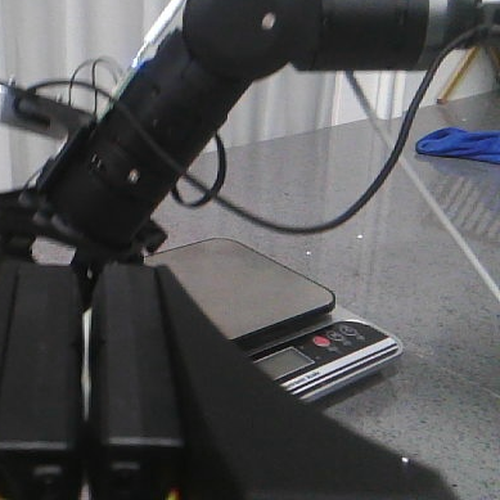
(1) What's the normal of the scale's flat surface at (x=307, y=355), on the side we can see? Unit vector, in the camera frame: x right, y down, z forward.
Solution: [0.14, -0.87, -0.48]
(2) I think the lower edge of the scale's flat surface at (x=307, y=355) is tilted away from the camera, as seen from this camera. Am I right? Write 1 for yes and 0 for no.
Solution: 0
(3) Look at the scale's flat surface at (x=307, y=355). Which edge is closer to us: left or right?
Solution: The left edge.
